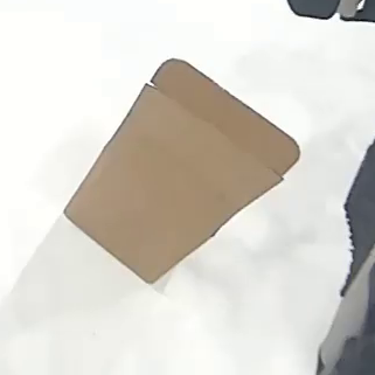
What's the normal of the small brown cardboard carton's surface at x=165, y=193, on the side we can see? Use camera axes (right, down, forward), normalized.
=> [-0.38, 0.63, -0.68]
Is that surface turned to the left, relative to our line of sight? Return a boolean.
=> True
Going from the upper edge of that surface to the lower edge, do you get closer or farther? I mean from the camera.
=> Farther.
